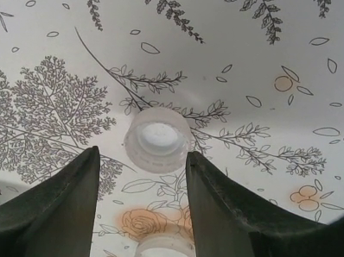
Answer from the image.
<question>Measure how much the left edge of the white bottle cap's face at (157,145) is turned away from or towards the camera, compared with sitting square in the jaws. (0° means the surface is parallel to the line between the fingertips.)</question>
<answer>away by 5 degrees</answer>
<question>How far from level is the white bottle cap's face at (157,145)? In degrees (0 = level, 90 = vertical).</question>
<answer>12 degrees</answer>
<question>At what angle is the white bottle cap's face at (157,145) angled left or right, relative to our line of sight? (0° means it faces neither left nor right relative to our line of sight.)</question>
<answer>left by 3 degrees</answer>
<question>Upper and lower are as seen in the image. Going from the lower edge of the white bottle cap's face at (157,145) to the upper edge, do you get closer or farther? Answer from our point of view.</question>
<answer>closer</answer>
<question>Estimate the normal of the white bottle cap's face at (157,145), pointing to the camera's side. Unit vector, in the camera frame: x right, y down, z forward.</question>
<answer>x=-0.01, y=0.37, z=-0.93</answer>
